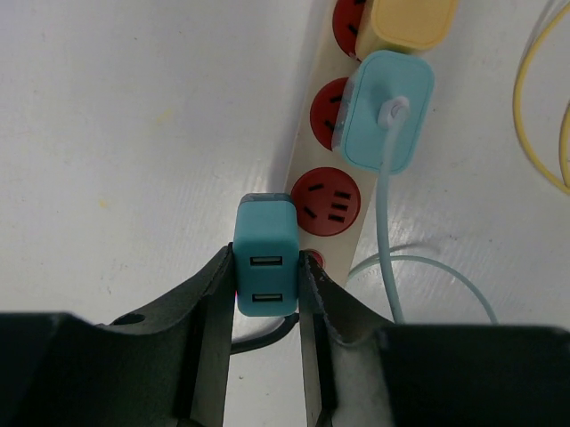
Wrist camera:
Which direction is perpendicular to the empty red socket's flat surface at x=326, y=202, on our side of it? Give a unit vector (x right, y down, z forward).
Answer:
[-0.07, 0.20, -0.98]
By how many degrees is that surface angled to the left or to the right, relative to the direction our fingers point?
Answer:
4° left
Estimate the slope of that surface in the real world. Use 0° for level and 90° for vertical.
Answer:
1°
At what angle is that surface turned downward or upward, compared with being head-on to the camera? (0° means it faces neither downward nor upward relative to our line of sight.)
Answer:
10° down
